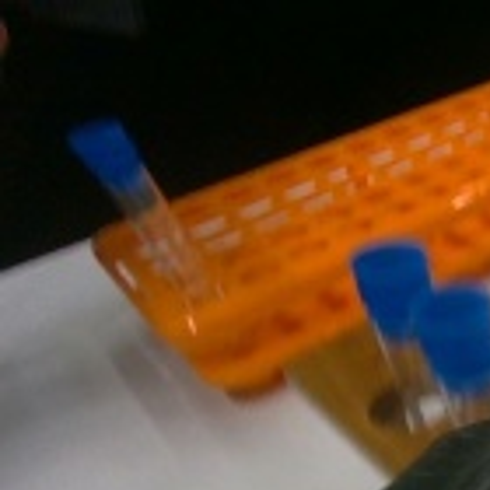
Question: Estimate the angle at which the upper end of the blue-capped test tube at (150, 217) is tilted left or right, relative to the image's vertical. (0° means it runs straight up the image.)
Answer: Left by 32°.

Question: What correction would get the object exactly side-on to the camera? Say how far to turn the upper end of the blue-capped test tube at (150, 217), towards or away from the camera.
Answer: Turn it away from the camera by 28°.

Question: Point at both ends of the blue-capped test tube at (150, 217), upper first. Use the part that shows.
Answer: (90, 122) and (202, 301)

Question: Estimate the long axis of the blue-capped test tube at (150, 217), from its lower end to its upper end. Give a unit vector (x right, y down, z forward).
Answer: (-0.33, -0.80, -0.51)

